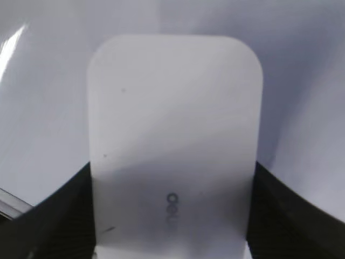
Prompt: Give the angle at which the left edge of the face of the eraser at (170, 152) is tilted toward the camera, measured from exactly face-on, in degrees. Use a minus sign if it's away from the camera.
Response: 0

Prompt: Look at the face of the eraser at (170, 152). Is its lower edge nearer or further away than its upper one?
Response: Further away

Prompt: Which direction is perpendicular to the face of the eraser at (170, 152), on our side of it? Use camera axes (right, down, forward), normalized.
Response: x=0.00, y=0.19, z=-0.98

